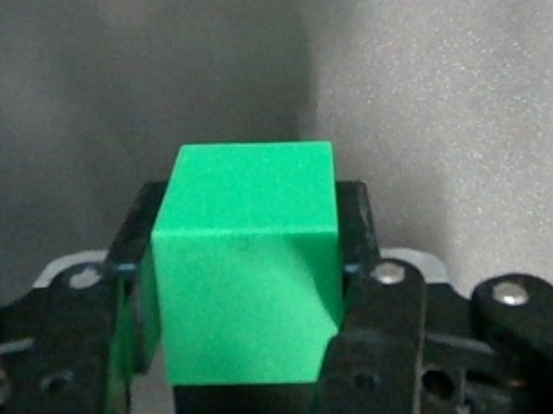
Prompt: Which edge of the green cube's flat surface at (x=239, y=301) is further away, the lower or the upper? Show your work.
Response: Normal (right, down, forward): [0.01, 0.49, -0.87]
Result: the lower edge

